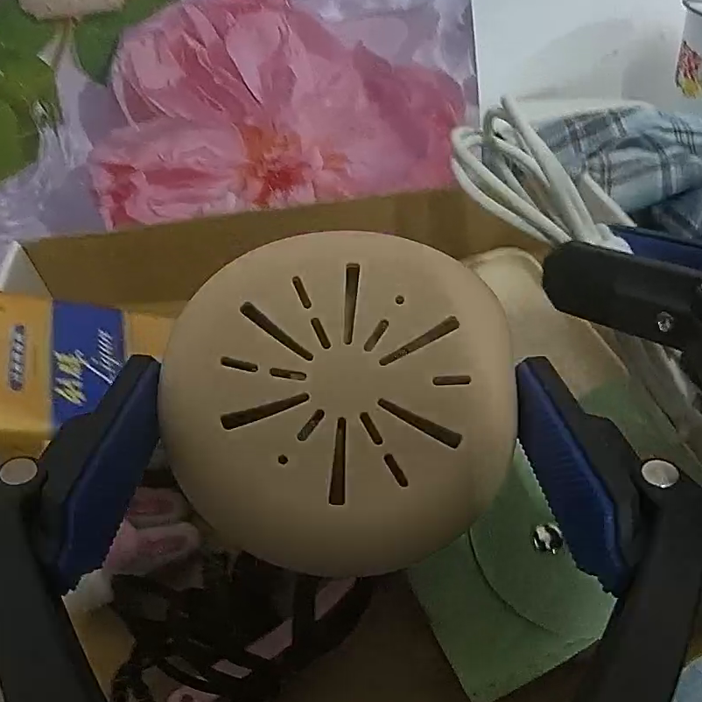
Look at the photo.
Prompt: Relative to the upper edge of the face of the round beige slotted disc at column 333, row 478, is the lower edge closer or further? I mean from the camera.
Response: closer

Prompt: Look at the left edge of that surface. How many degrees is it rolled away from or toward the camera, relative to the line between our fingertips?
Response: 1 degree toward the camera

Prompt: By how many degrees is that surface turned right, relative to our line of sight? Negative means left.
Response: 1

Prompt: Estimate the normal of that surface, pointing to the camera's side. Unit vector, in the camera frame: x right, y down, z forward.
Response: [0.05, -0.41, -0.91]

